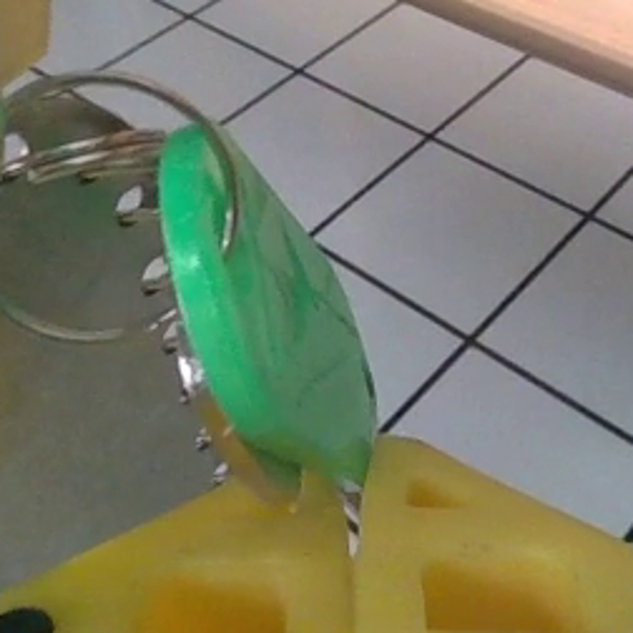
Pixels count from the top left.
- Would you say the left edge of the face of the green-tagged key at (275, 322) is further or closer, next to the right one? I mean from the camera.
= closer
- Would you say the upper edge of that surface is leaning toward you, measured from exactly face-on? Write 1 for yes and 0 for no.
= 0
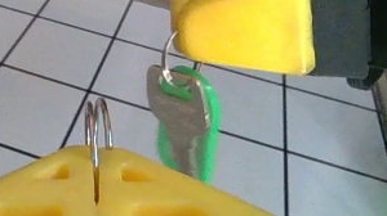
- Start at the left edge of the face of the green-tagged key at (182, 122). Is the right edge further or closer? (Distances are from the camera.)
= closer
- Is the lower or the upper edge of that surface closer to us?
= the upper edge
